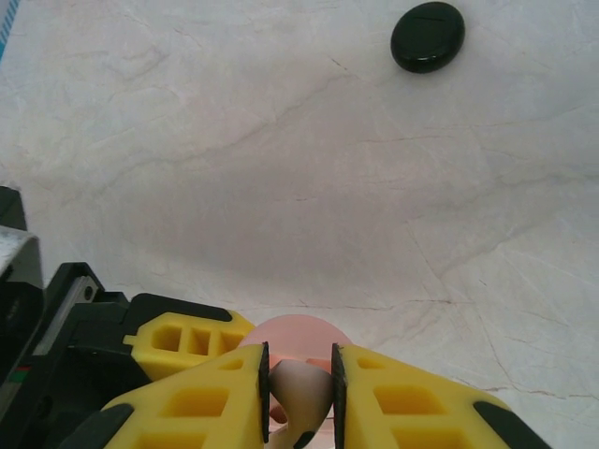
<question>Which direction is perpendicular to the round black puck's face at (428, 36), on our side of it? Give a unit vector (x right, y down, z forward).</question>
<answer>x=-0.40, y=-0.14, z=-0.91</answer>
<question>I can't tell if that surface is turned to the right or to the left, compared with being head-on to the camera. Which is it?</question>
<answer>To the left</answer>
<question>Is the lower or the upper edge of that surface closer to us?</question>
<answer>The lower edge</answer>
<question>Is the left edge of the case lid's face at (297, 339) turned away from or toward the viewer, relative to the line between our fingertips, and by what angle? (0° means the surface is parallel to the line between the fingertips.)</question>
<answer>3° toward the viewer</answer>
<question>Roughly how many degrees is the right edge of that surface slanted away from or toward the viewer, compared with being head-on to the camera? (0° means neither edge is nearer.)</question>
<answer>3° away from the viewer</answer>
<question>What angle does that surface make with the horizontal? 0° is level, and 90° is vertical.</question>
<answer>51°</answer>
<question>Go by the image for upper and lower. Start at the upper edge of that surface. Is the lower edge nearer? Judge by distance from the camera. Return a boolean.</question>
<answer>True</answer>
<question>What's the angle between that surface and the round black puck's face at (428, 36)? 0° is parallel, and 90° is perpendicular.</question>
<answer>54°</answer>
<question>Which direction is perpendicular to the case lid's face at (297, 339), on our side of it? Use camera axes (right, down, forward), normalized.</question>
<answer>x=0.04, y=-0.84, z=-0.53</answer>
